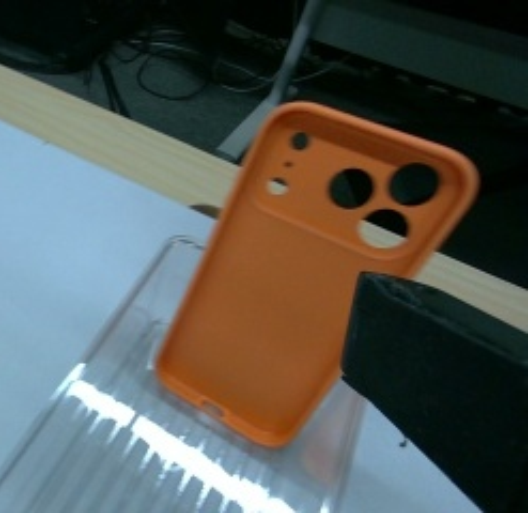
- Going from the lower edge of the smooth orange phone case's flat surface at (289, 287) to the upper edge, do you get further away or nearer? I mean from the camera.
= Nearer.
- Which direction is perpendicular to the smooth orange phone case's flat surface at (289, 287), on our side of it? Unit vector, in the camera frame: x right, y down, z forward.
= (-0.18, 0.37, -0.91)
